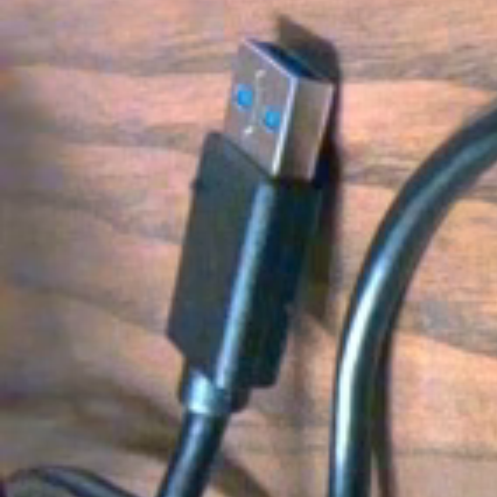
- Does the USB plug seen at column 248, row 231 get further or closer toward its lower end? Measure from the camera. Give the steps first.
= Ends: lower column 207, row 412; upper column 290, row 50
Axis, upper to lower (right, down, forward): x=-0.19, y=0.84, z=0.51
Result: Further
